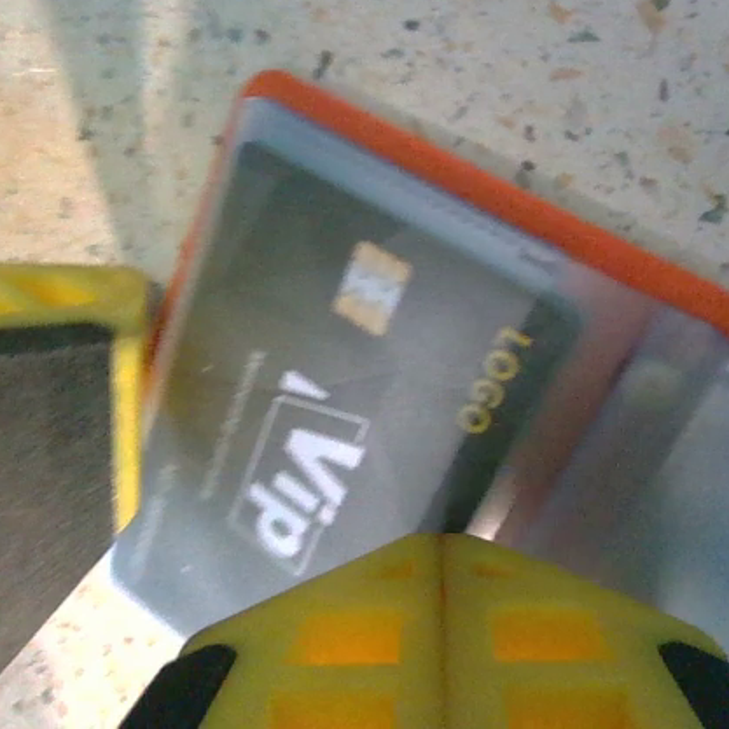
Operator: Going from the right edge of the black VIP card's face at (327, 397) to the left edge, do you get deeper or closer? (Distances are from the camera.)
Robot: deeper
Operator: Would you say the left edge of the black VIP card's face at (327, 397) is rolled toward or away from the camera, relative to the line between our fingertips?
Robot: away
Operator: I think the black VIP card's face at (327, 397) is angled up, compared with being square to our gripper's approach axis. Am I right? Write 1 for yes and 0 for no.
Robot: 1
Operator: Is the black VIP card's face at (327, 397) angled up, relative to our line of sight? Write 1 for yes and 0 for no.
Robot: 0
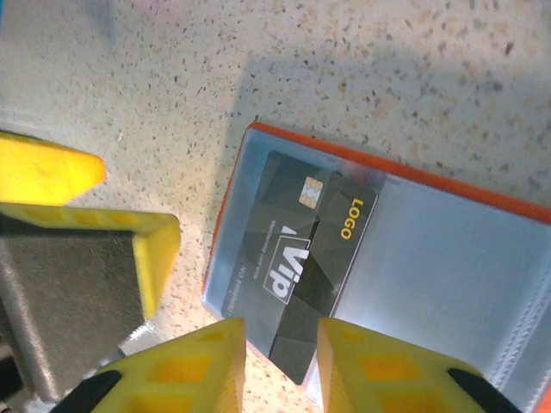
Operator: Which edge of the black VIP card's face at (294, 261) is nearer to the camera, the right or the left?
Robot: right
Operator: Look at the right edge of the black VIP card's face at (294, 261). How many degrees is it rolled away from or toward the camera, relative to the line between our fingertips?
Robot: 39 degrees toward
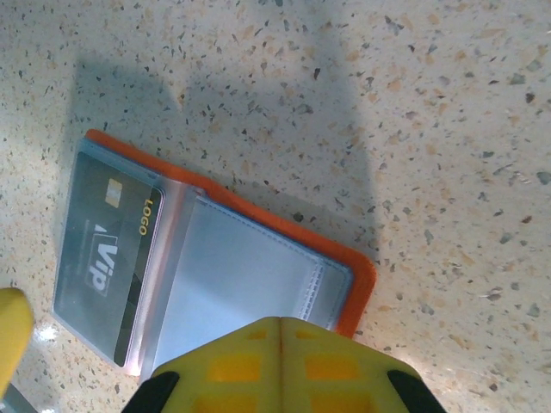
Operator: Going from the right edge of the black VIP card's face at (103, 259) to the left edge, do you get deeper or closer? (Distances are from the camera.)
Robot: deeper
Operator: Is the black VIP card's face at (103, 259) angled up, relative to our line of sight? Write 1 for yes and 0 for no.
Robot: 0
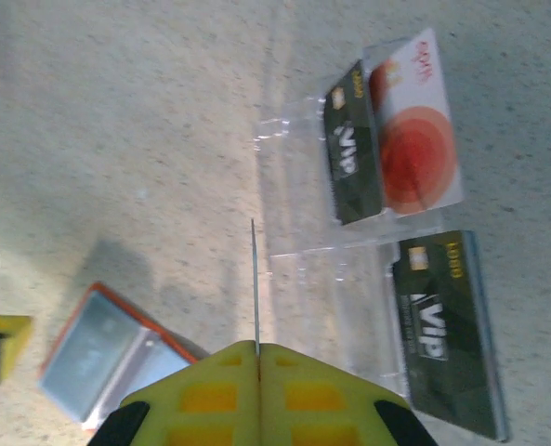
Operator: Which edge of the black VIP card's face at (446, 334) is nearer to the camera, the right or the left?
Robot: right
